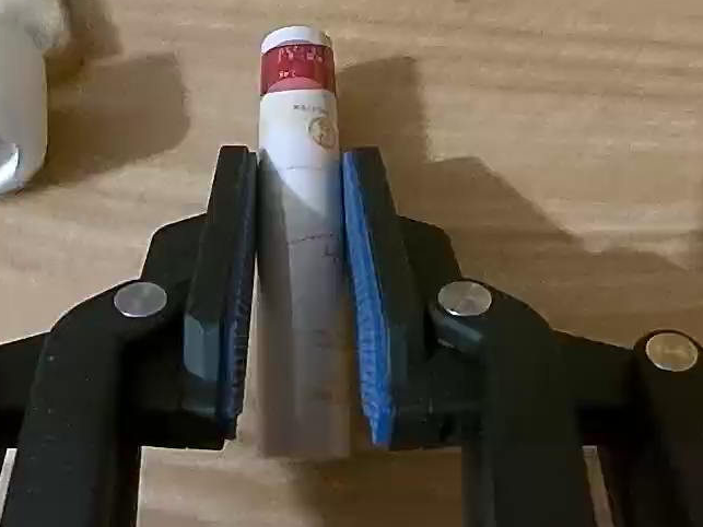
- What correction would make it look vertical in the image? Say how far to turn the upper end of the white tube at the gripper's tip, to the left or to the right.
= Turn it to the right by 1°.
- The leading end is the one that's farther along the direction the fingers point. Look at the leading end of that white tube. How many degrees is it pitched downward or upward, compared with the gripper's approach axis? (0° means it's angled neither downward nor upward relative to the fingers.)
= Upward by 41°.
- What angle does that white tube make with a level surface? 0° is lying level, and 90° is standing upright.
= 8°.
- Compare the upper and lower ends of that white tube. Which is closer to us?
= The lower end.
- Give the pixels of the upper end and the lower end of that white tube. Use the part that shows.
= (298, 26) and (304, 457)
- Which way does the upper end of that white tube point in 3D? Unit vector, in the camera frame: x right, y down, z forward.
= [-0.04, -0.98, 0.21]
